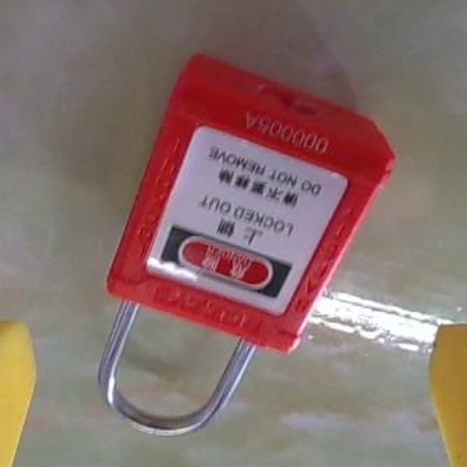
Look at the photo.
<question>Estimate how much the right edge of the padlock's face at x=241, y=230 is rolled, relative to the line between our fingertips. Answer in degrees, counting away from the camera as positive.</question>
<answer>-1</answer>
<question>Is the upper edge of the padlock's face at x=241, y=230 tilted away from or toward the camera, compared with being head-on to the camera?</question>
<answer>Toward the camera.</answer>
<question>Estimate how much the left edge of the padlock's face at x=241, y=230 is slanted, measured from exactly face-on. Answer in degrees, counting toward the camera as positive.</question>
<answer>-1</answer>
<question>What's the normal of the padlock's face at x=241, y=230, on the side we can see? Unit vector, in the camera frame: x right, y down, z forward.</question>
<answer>x=-0.02, y=0.51, z=-0.86</answer>
